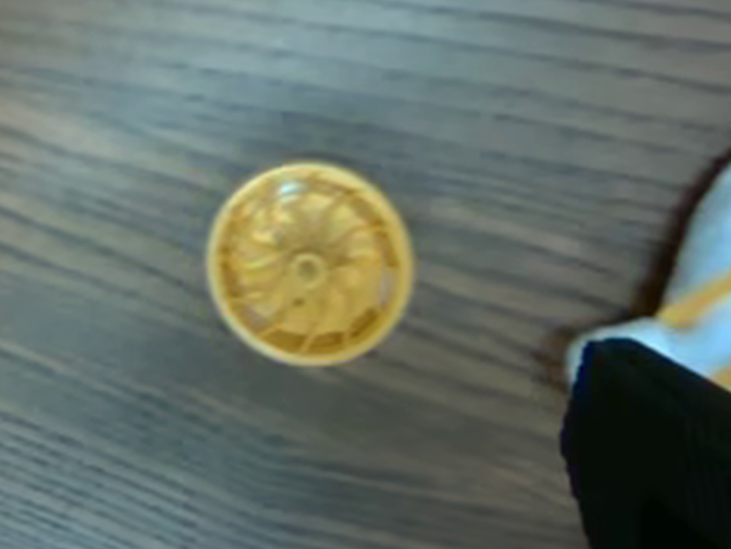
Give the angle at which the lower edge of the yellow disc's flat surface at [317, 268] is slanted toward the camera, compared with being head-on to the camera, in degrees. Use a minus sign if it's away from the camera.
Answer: -8
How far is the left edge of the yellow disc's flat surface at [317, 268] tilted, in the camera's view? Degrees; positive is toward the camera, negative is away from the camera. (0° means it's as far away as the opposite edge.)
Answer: 1
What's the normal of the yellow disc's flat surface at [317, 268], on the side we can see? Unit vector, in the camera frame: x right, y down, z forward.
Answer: x=0.06, y=0.14, z=-0.99
